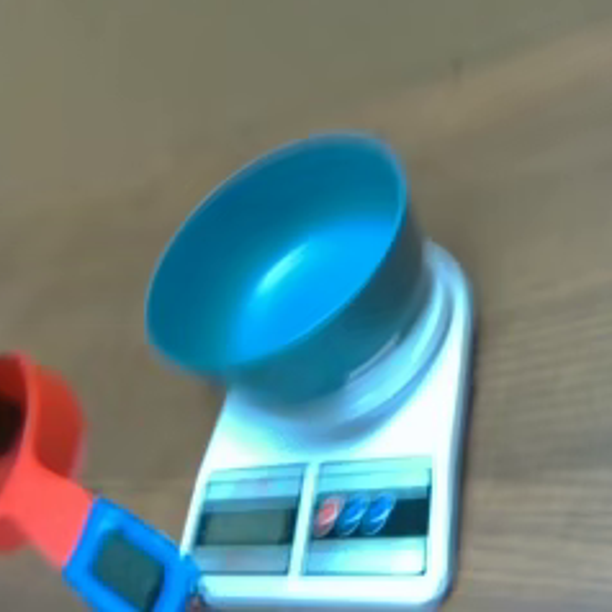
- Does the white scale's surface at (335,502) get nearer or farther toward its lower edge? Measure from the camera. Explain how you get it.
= Normal (right, down, forward): [-0.51, -0.52, -0.68]
Result: nearer
